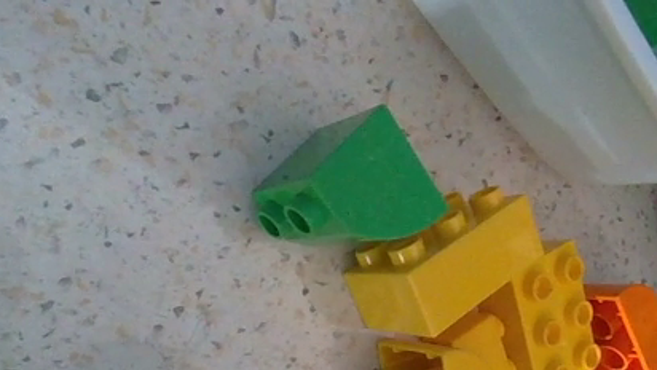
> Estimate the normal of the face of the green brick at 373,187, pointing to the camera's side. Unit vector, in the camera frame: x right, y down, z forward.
[0.50, -0.13, -0.85]
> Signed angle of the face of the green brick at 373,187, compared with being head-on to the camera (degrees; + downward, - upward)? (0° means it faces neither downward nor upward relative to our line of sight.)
-8
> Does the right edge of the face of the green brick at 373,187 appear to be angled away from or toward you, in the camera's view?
away
